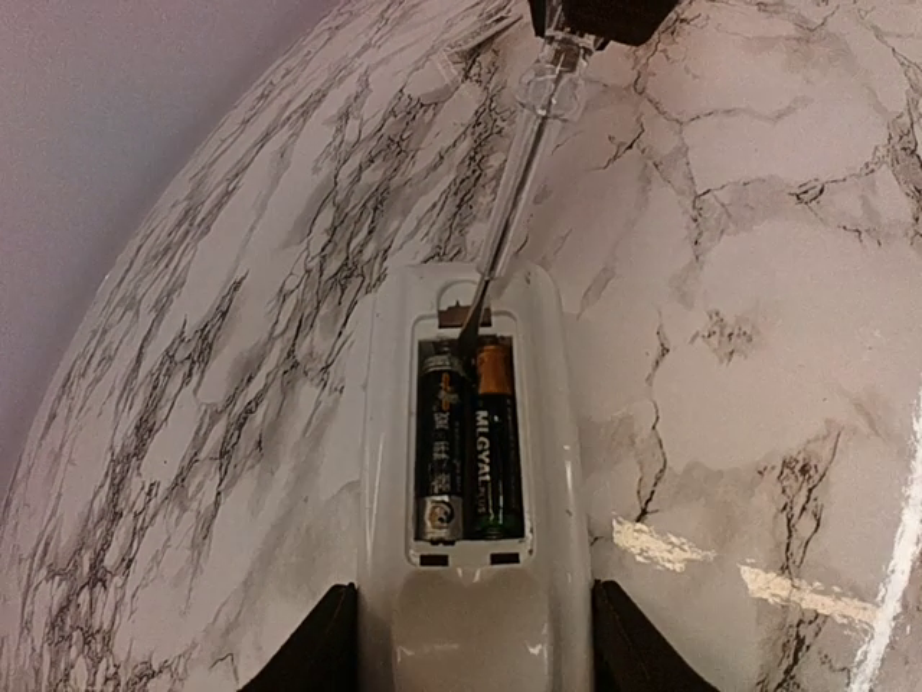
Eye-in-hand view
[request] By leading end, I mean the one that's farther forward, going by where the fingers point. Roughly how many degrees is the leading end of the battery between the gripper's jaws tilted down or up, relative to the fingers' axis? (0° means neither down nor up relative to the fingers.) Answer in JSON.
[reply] {"direction": "up", "degrees": 34}
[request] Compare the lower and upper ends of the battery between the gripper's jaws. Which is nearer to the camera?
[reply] lower
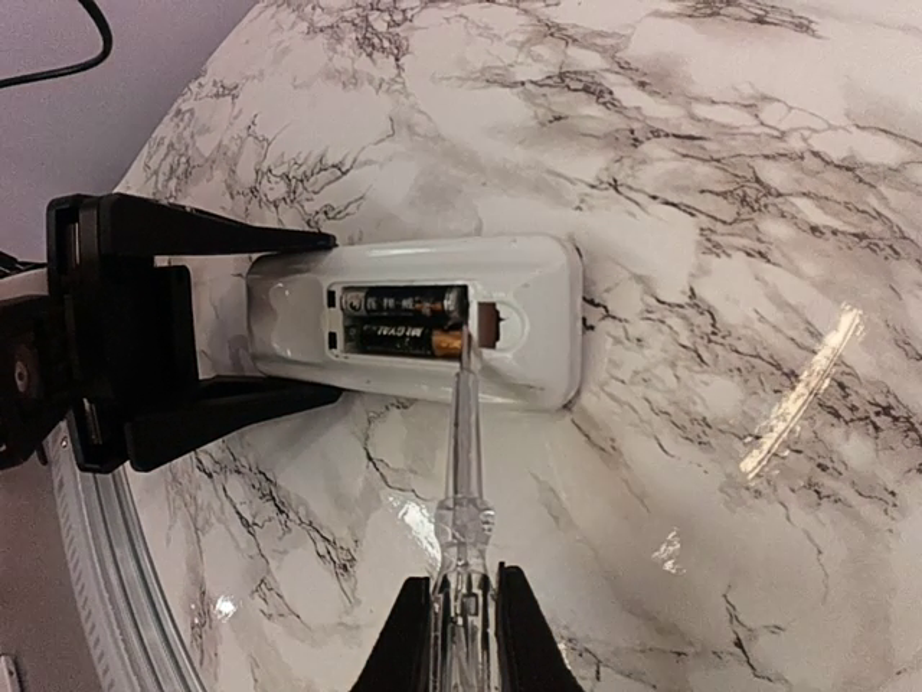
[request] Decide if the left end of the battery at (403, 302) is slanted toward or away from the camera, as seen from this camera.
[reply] away
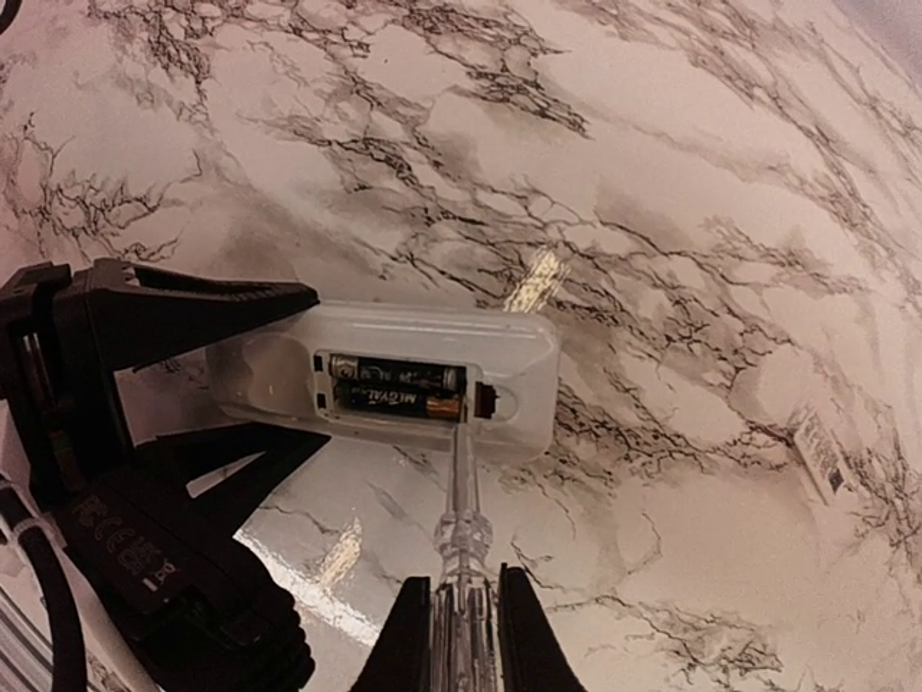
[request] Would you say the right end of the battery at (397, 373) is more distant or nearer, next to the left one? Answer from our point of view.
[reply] nearer
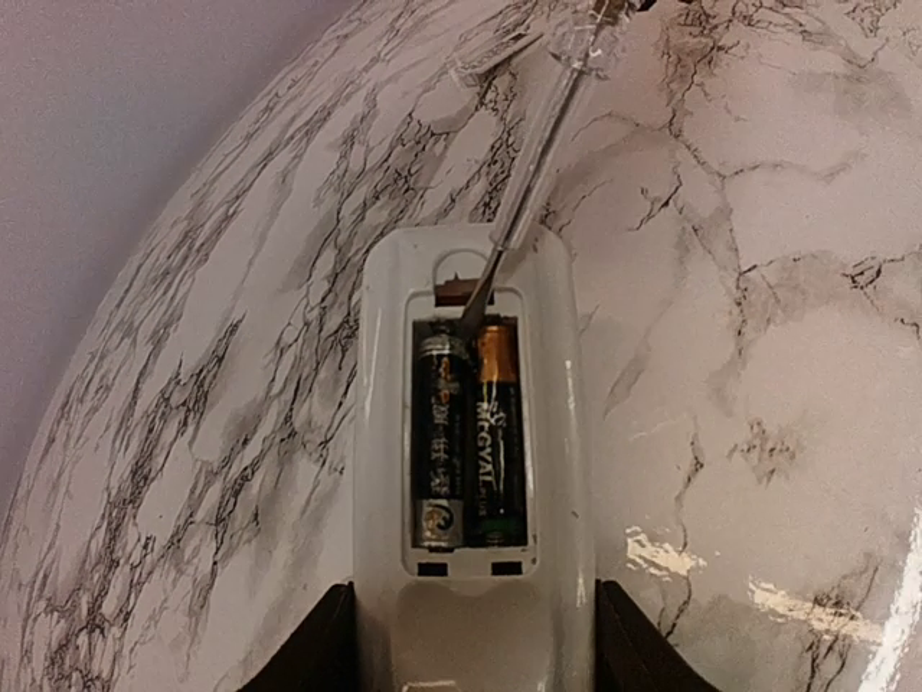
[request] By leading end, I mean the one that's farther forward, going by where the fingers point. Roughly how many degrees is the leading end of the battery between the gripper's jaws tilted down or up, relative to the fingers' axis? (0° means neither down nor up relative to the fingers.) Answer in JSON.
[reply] {"direction": "up", "degrees": 50}
